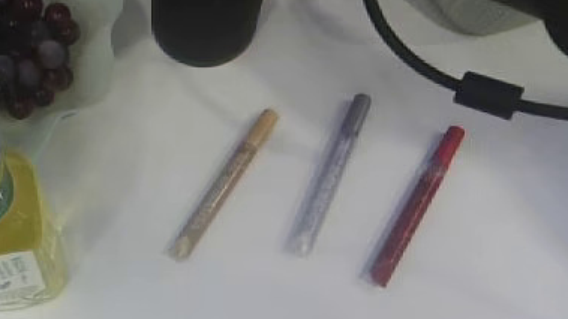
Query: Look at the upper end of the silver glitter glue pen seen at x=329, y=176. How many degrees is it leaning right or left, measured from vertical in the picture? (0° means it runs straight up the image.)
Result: Right by 23°
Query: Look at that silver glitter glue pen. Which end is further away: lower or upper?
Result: Upper
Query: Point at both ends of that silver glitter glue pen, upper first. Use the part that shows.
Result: x=364, y=94 and x=295, y=254
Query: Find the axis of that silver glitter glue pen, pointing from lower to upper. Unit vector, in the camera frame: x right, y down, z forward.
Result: x=0.36, y=-0.83, z=0.43
